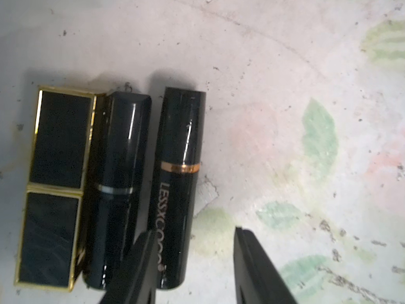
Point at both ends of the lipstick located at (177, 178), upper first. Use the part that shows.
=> (184, 88) and (168, 289)
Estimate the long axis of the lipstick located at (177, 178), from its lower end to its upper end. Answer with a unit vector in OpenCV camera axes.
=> [0.08, -0.98, -0.18]
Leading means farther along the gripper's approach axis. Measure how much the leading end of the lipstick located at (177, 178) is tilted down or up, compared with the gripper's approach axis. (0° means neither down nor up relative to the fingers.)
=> up by 60 degrees
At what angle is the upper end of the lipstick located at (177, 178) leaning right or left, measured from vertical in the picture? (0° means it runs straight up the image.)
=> right by 5 degrees
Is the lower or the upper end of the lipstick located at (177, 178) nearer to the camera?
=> the upper end
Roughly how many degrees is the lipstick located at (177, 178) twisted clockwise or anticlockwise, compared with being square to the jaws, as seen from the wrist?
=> clockwise by 6 degrees
